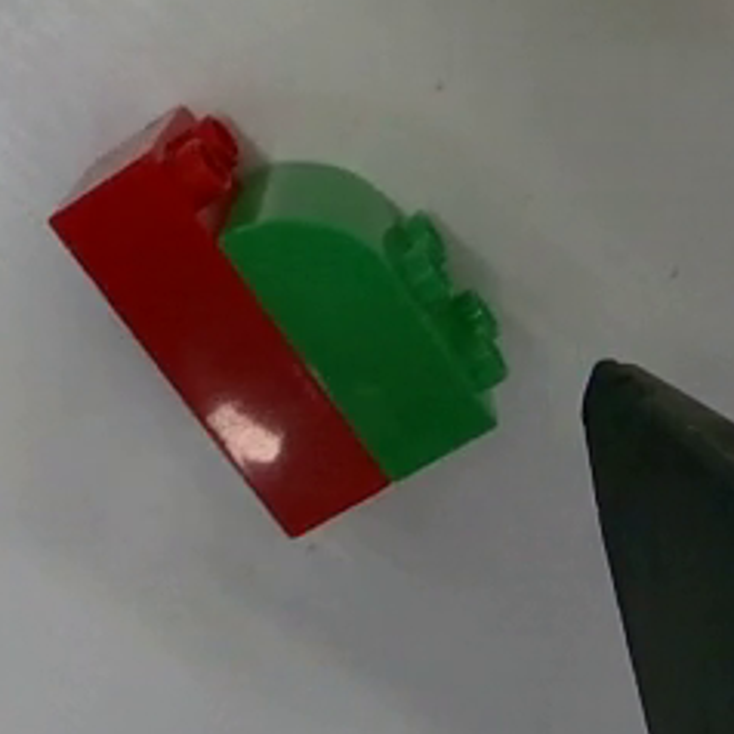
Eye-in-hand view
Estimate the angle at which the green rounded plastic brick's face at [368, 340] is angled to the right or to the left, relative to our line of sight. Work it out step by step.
Normal (right, down, forward): [-0.01, 0.41, -0.91]
Result: to the left by 1 degree
